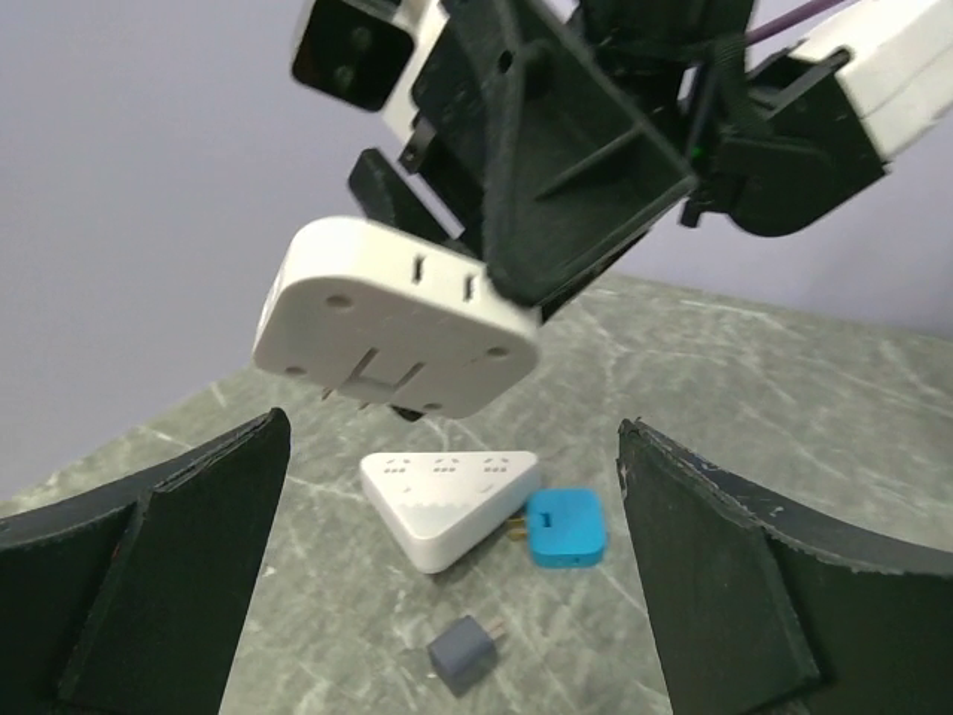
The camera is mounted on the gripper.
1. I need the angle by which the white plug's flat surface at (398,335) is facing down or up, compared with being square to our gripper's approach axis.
9 degrees down.
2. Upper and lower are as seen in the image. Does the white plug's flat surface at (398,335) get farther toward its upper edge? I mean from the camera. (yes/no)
No.
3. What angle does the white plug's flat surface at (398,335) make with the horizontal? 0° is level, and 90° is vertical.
64 degrees.
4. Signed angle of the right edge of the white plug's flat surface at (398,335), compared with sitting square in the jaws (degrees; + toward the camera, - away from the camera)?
1
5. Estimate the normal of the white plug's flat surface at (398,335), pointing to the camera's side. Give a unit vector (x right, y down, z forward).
[-0.02, 0.86, -0.52]
